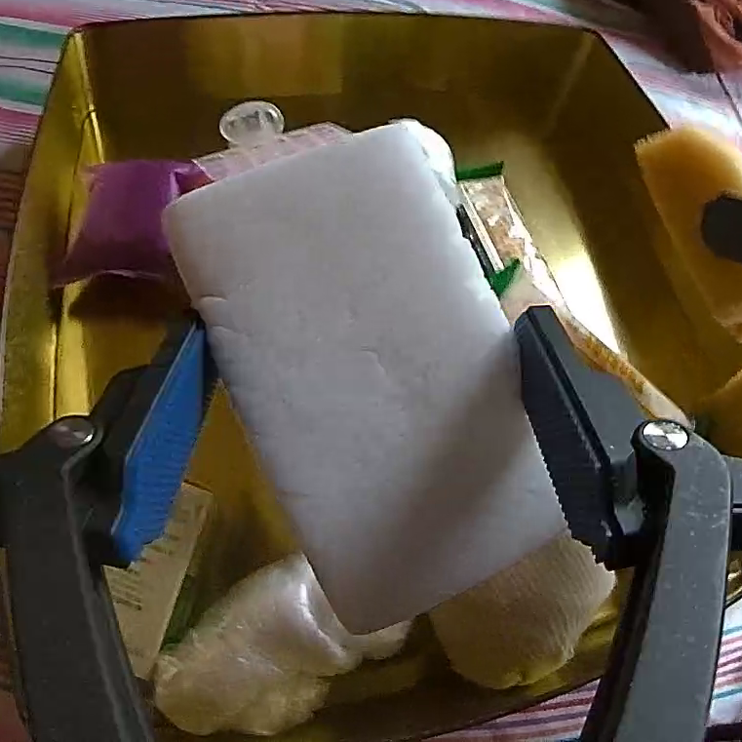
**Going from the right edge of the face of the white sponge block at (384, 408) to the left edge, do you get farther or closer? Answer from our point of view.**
closer

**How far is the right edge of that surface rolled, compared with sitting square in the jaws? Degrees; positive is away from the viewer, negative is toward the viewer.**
7

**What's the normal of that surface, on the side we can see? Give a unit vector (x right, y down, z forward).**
x=0.15, y=-0.04, z=-0.99

